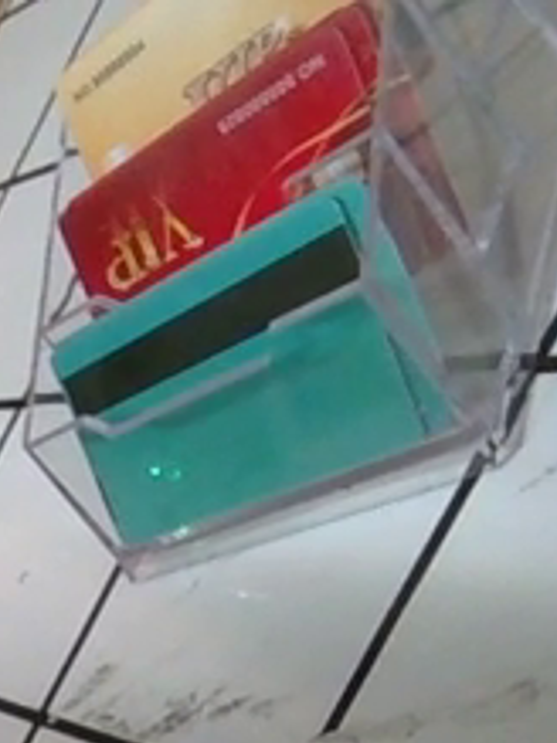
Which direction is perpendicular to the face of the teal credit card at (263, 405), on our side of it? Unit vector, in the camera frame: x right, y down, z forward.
[-0.52, 0.30, -0.80]

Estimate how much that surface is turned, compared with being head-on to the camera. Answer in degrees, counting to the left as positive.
34

